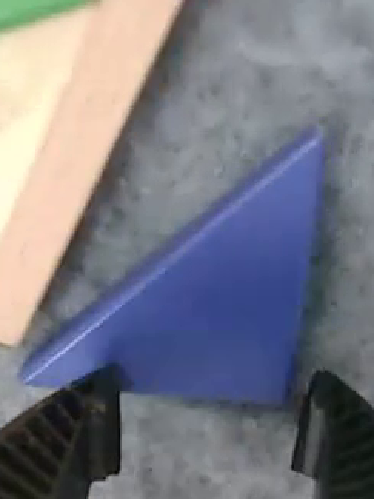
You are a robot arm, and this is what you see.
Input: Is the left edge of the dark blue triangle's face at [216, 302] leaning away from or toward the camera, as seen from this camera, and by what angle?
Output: 0°
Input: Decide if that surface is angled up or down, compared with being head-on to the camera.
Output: down
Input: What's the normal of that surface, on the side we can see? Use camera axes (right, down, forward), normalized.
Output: x=-0.03, y=0.38, z=-0.92
